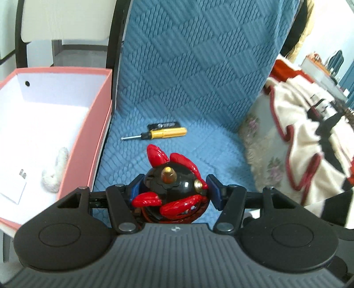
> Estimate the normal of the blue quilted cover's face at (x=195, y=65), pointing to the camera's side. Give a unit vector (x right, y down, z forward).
x=0.10, y=0.70, z=-0.70
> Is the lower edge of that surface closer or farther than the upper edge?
farther
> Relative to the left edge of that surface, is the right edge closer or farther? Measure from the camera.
farther
